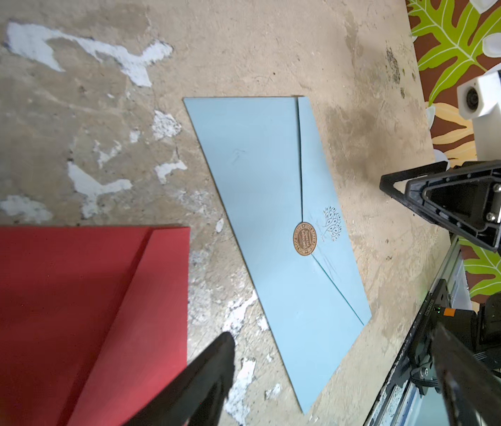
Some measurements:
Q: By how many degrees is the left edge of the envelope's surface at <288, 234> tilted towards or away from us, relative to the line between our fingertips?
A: towards by 51 deg
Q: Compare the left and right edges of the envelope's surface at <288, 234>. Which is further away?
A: right
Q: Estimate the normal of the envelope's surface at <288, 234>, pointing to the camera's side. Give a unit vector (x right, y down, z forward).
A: (0.52, -0.10, -0.85)
